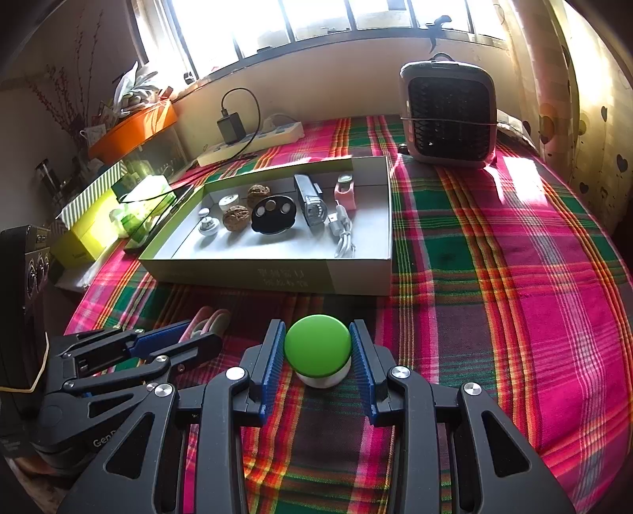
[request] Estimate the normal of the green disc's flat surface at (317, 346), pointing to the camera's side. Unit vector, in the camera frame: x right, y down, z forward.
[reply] [-0.16, -0.63, -0.76]
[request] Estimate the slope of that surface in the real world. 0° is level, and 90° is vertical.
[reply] 7 degrees.
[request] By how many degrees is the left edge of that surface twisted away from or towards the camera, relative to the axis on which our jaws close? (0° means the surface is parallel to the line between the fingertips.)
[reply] Away by 10 degrees.
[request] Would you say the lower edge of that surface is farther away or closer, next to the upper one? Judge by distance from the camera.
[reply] Closer.
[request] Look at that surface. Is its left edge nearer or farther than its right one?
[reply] Farther.
